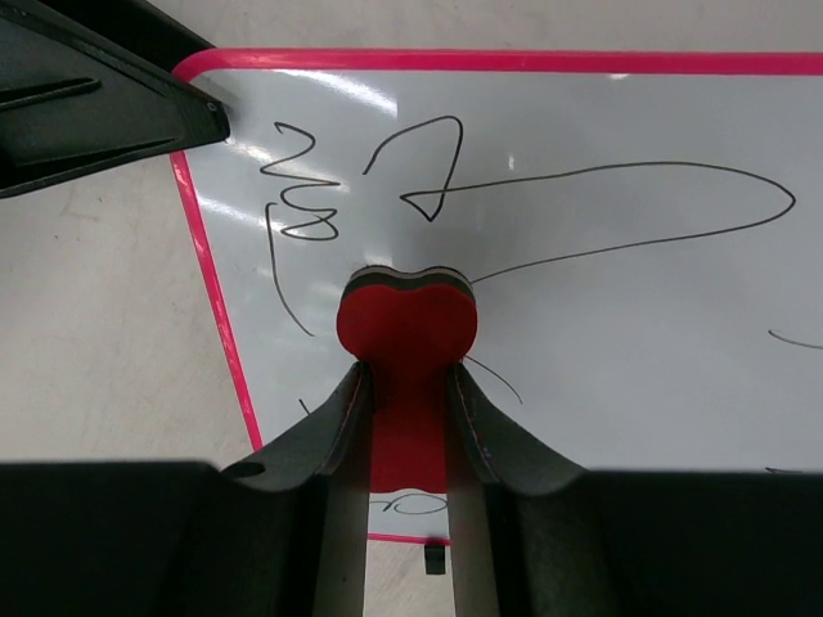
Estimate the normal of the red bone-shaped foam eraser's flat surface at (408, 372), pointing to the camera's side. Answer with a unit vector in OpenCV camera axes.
[0.02, 0.37, -0.93]
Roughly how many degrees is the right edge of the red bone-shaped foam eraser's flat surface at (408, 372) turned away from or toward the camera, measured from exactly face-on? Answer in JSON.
{"direction": "away", "degrees": 1}
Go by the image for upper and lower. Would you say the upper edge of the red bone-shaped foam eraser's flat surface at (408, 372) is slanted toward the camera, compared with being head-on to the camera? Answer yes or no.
Yes
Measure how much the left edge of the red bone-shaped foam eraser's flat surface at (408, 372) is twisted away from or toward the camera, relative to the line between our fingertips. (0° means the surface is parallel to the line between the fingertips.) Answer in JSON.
{"direction": "toward", "degrees": 1}
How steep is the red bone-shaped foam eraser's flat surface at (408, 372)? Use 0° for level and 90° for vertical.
23 degrees
